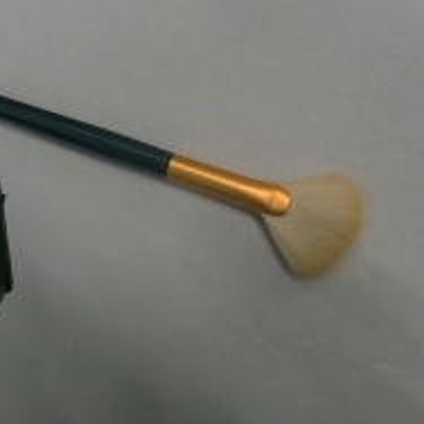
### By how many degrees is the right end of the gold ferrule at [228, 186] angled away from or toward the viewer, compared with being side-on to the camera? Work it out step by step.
Ends: right [289, 207]; left [168, 165]
Axis, left to right (right, down, forward): (0.94, 0.33, -0.03)
Result: 1° toward

